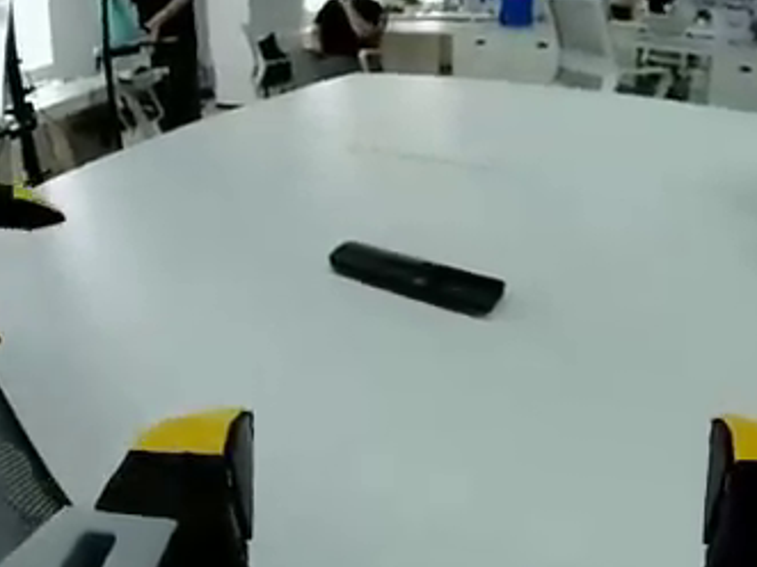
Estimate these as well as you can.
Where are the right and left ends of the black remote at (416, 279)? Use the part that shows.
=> (501, 303) and (331, 252)
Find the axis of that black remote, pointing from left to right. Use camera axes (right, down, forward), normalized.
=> [0.81, 0.26, -0.53]
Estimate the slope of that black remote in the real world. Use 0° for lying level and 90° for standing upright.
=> 0°
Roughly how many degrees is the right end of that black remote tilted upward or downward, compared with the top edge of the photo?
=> 17° downward
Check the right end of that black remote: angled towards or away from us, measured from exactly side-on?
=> towards us
